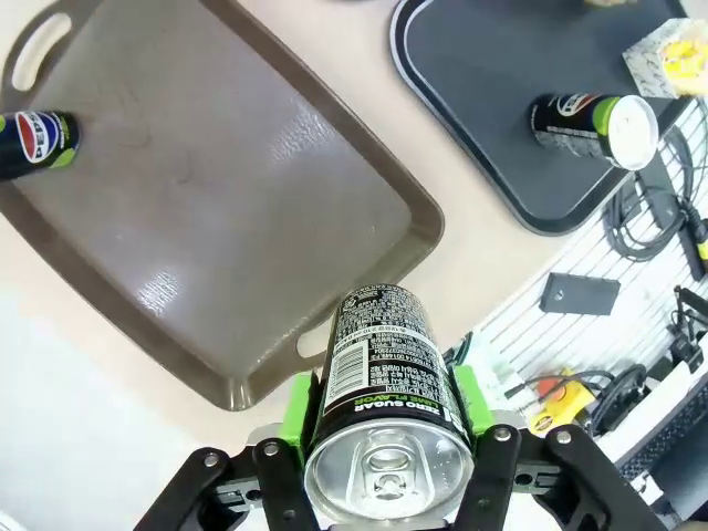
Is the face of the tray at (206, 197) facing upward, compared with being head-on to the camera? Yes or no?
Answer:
no
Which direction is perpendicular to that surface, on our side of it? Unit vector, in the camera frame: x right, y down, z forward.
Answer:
x=0.09, y=0.37, z=-0.92
